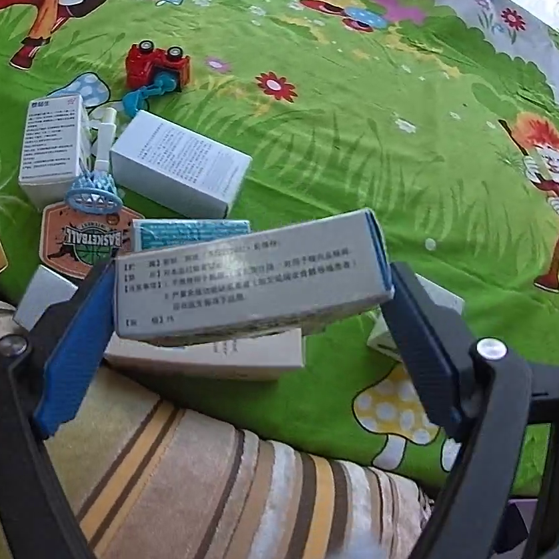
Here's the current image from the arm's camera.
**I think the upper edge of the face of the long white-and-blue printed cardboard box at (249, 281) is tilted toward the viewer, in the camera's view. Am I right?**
no

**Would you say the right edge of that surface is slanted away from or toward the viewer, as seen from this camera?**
toward

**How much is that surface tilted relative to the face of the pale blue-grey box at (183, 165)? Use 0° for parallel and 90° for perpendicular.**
24°

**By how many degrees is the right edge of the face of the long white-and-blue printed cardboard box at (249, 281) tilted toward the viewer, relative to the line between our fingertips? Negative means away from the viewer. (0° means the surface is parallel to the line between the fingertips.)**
11

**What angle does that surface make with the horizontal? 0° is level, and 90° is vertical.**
22°

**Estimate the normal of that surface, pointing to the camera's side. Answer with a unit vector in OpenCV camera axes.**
[-0.13, -0.24, -0.96]

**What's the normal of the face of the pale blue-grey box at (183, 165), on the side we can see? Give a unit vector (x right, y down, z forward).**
[0.26, -0.34, -0.90]

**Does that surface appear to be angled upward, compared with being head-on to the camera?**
yes

